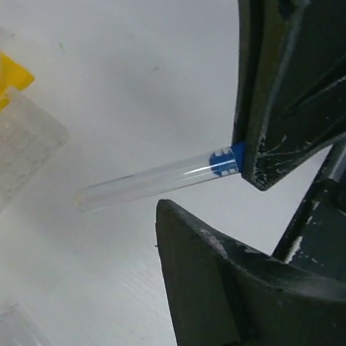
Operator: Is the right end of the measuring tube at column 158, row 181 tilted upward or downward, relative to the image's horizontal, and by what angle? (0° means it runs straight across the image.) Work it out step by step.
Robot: Ends: right column 248, row 156; left column 76, row 203
Result: 16° upward
